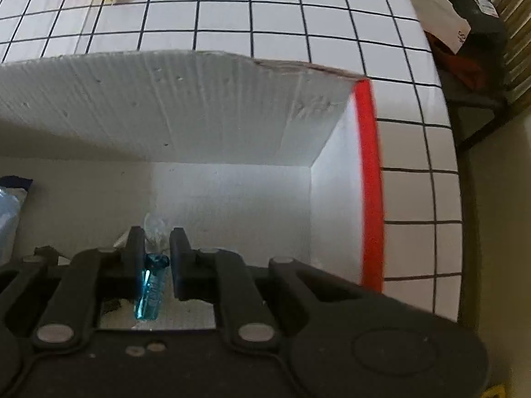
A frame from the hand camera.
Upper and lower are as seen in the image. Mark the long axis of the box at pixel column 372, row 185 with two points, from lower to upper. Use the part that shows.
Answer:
column 371, row 291 and column 359, row 80
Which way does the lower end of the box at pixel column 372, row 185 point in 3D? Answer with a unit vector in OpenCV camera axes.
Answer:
[-0.03, 0.97, -0.22]
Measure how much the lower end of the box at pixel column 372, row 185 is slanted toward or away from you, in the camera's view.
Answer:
Toward by 16 deg.
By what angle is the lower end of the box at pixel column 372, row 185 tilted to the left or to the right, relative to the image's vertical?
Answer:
Right by 3 deg.
